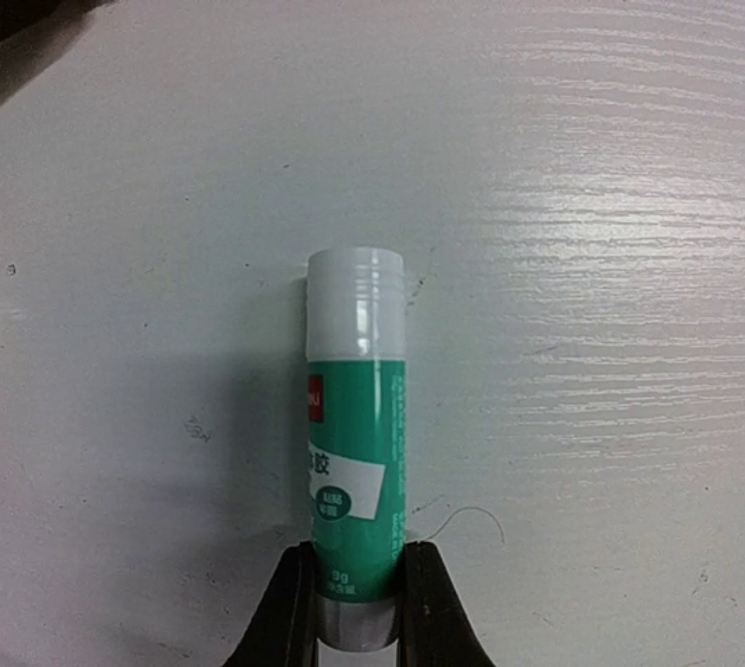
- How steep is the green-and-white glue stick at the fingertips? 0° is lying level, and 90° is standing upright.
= 5°
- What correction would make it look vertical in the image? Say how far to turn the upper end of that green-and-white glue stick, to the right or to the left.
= turn it right by 1°
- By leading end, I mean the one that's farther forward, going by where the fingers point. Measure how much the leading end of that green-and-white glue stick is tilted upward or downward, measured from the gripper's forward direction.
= up by 59°
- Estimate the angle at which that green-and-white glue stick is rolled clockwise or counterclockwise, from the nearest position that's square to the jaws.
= CCW by 1°
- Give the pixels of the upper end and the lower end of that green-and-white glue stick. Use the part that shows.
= (354, 247) and (360, 651)
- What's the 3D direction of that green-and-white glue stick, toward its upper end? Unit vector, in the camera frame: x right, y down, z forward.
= (-0.02, -1.00, 0.08)
